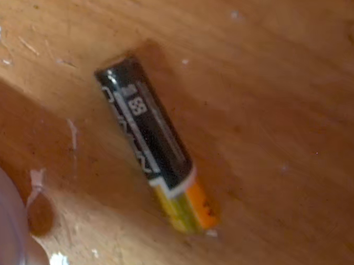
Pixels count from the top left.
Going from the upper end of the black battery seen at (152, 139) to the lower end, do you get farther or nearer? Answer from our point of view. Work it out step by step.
Ends: lower (200, 233); upper (112, 61)
Axis, upper to lower (right, down, forward): (0.38, 0.88, 0.28)
Result: Farther.
